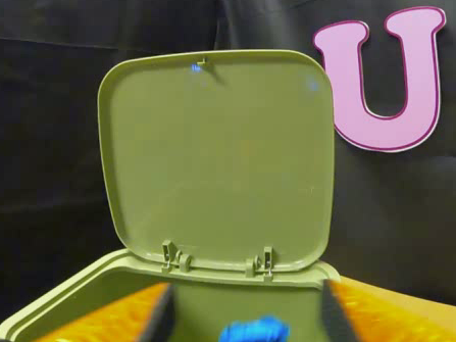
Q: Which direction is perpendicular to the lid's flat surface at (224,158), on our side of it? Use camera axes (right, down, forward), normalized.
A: [-0.19, 0.23, -0.95]
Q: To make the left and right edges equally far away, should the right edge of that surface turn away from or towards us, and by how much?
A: turn it away from us by 12°
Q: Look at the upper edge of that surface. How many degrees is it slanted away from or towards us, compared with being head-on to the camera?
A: towards by 11°
